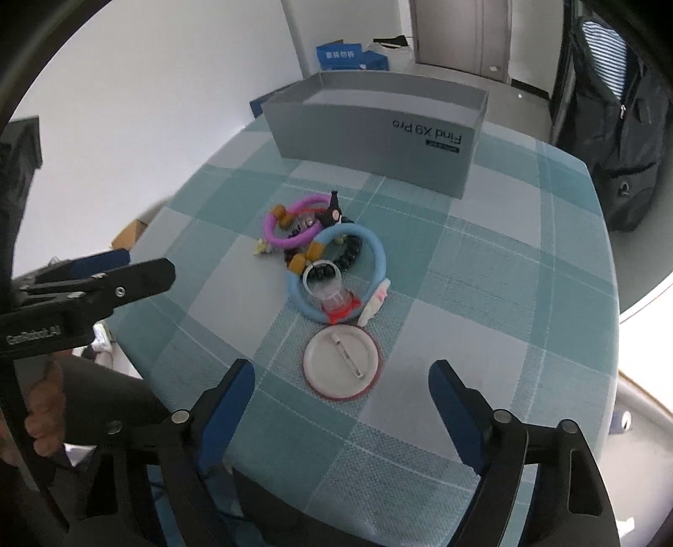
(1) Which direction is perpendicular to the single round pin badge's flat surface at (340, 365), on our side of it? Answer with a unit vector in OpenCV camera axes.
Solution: [-0.18, -0.49, -0.85]
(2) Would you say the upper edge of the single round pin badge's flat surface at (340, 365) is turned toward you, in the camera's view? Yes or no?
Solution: No.
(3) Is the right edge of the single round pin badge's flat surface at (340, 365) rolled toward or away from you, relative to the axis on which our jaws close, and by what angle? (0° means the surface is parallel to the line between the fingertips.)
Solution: Toward by 9°.
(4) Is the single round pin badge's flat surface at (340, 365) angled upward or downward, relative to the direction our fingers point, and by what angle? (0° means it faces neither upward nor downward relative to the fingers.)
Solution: Up by 41°.
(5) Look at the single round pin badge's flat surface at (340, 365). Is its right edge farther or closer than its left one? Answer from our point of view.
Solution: Closer.
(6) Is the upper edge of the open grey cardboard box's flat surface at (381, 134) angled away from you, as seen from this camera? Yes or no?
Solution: No.
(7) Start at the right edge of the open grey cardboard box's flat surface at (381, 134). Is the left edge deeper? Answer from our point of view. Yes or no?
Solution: Yes.
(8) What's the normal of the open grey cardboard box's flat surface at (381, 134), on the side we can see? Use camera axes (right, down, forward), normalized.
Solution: [-0.50, 0.79, -0.35]
